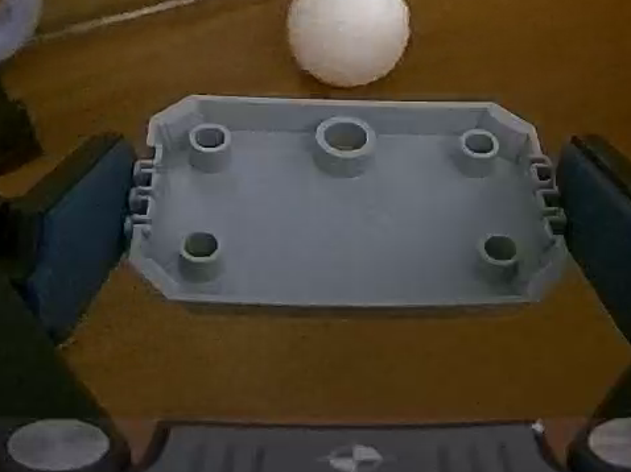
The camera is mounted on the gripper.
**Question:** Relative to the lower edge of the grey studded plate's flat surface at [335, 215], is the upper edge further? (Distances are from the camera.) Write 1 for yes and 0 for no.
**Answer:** 1

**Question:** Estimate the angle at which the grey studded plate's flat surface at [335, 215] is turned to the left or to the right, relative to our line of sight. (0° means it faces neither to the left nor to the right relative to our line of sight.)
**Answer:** right by 3°

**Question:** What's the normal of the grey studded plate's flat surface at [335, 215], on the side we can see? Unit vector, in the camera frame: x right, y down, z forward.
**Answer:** (0.02, -0.54, -0.84)

